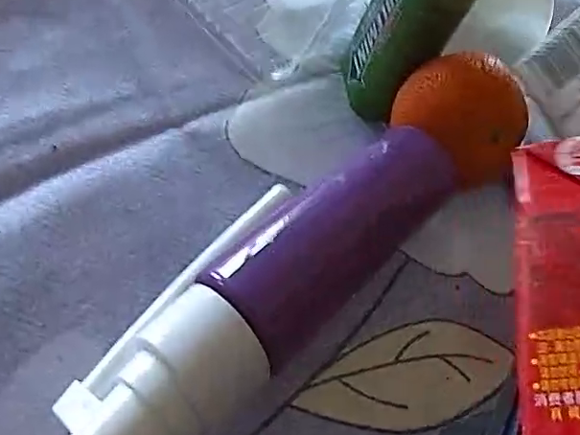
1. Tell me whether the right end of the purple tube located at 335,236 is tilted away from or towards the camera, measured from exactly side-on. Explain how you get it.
Ends: right 441,146; left 235,332
Axis, left to right (right, down, forward): [0.67, -0.51, 0.54]
Result: Away.
